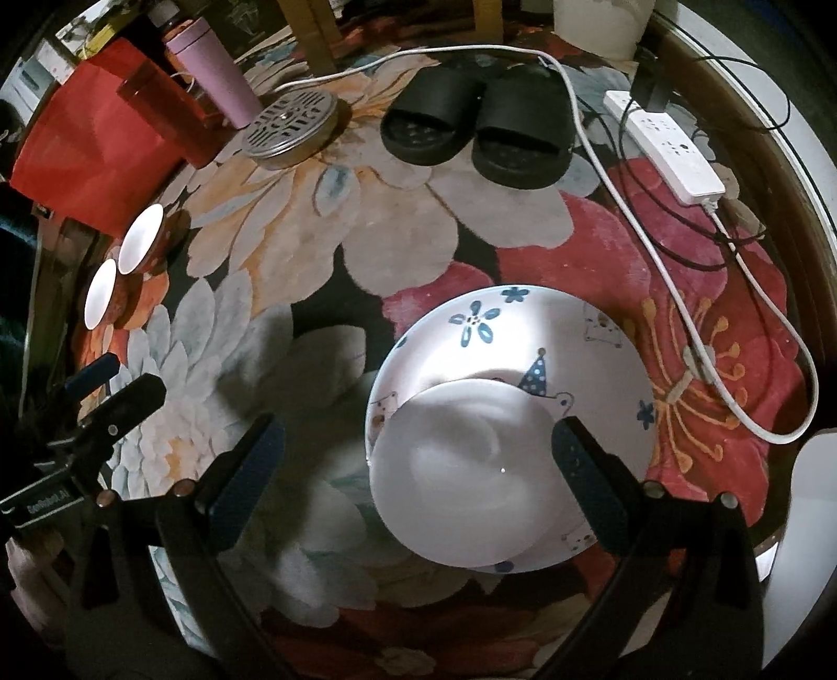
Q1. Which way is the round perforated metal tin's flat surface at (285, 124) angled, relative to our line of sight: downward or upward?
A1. up

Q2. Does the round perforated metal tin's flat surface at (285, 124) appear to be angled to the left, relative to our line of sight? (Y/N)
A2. Y

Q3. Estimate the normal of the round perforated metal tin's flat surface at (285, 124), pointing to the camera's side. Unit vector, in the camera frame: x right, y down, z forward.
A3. [-0.17, -0.24, -0.96]

